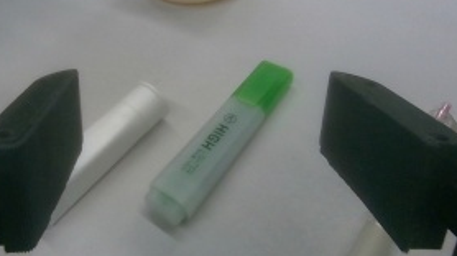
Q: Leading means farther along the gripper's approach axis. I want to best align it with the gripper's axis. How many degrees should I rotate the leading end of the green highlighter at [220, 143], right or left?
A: Turn it 42° left.
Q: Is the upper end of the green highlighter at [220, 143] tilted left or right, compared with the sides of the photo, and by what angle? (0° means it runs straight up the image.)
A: 39° right.
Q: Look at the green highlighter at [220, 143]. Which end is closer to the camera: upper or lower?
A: Lower.
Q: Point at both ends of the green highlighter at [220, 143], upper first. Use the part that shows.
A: [283, 65] and [154, 223]
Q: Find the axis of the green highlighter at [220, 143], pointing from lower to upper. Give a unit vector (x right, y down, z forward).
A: [0.53, -0.64, 0.55]
